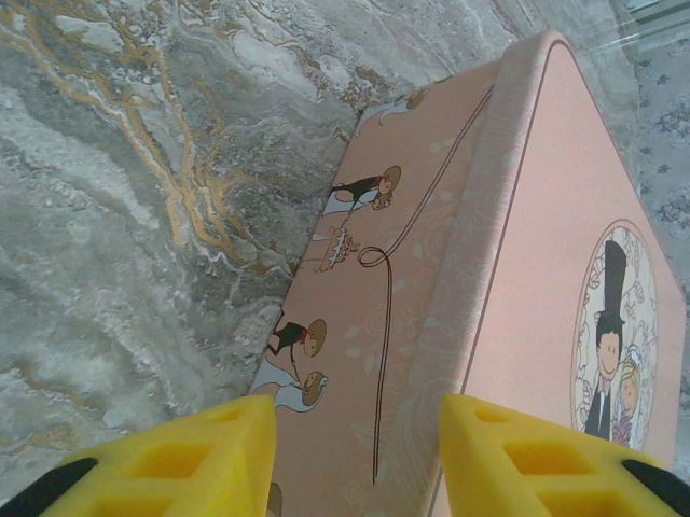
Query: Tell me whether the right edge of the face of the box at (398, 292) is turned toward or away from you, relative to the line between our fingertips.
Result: toward
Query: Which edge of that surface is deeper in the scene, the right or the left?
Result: left
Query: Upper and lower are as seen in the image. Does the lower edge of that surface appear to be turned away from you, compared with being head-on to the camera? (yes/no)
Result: no
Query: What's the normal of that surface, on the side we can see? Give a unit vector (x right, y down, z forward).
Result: x=-0.69, y=-0.45, z=-0.56
